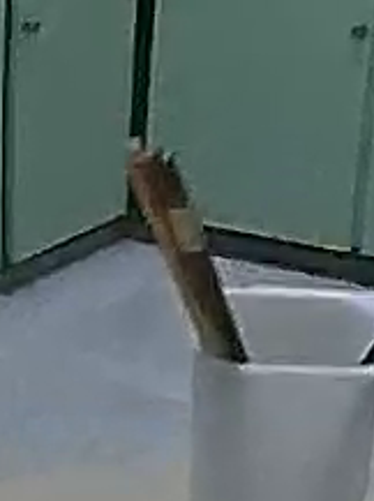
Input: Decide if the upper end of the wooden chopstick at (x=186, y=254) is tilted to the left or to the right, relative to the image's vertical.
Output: to the left
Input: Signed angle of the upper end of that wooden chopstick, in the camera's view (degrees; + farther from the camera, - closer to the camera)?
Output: -42
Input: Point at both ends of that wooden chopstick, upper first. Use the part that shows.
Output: (x=140, y=143) and (x=232, y=367)
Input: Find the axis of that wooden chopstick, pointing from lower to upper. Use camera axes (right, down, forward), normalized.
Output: (-0.28, -0.69, -0.67)
